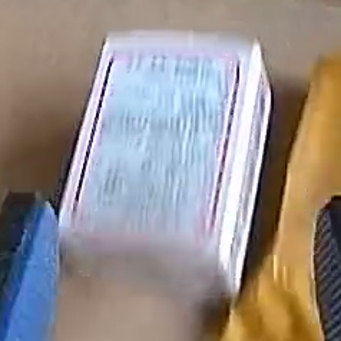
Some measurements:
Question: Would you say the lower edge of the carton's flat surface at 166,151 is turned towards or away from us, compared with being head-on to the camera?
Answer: Towards us.

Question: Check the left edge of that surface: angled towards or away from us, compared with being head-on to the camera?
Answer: Away from us.

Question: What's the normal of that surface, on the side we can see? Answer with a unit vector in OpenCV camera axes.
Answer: x=-0.24, y=-0.37, z=-0.90

